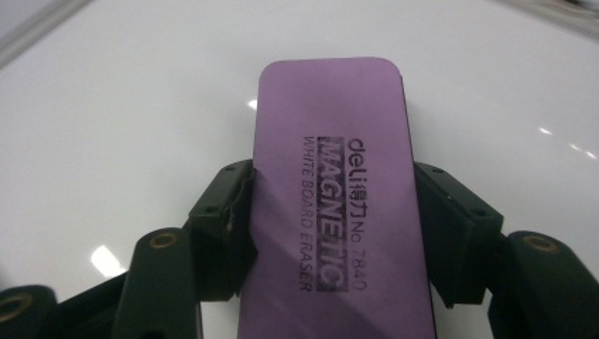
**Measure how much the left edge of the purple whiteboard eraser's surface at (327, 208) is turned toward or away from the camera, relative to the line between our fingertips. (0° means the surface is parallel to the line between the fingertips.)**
5° away

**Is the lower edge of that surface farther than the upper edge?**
nope

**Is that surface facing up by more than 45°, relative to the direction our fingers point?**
nope

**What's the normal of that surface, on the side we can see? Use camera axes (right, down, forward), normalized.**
x=-0.09, y=-0.31, z=-0.95

